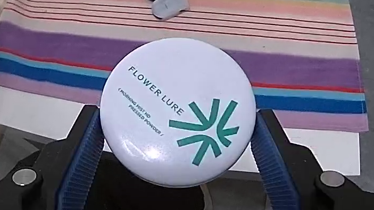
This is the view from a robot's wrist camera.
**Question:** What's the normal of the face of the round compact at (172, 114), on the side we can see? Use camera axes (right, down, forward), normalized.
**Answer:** [0.06, -0.31, -0.95]

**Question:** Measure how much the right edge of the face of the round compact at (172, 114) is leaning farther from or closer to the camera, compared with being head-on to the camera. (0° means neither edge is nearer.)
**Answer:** Farther by 1°.

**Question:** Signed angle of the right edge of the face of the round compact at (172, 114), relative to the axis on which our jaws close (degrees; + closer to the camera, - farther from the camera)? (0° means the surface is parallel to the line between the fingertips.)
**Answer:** -1

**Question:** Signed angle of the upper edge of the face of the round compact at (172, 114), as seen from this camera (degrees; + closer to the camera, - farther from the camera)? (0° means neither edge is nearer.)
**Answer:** -16

